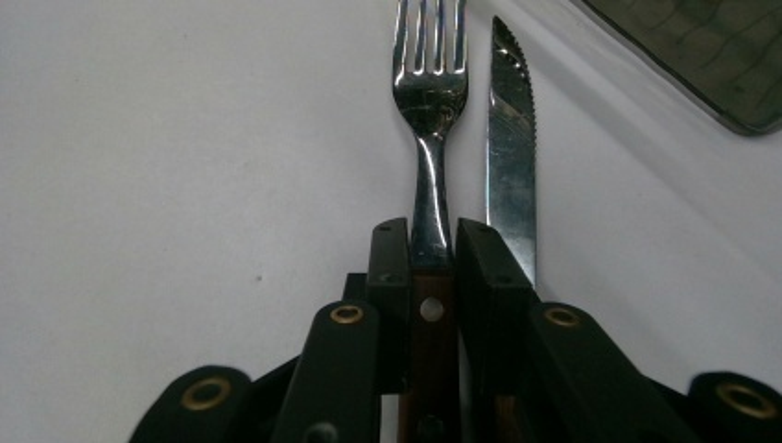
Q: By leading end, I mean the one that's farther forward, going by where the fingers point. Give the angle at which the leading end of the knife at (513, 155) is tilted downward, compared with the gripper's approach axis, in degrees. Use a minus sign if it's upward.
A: -53
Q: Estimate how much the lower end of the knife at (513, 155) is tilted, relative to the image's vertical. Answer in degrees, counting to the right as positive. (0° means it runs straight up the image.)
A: 1
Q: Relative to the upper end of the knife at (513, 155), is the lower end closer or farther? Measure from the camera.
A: closer
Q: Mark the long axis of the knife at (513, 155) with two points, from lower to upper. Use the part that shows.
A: (516, 285) and (509, 15)
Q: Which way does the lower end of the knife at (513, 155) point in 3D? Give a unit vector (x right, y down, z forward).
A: [-0.08, 0.94, -0.33]
